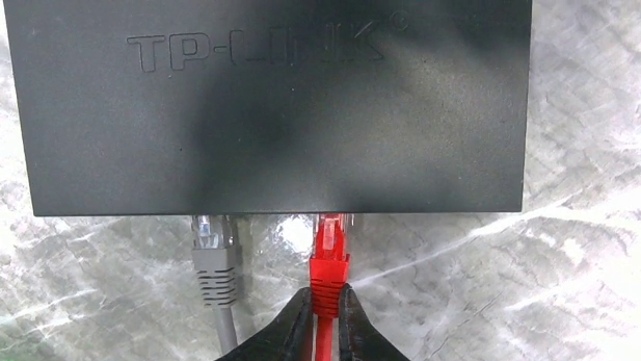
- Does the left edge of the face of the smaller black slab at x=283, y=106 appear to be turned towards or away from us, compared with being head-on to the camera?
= Away from us.
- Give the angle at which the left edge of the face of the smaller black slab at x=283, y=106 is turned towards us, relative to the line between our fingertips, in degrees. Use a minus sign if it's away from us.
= -5
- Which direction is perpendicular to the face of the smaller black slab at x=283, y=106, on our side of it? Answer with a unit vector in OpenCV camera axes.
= [-0.16, 0.01, -0.99]
